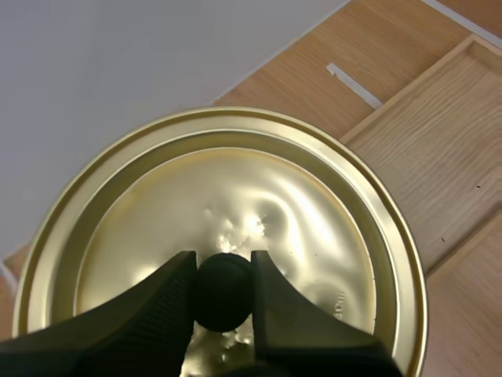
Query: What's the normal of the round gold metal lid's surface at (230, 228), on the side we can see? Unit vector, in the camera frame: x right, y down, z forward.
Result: x=-0.05, y=-0.17, z=-0.98
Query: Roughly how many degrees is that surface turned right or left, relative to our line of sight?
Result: 7° left
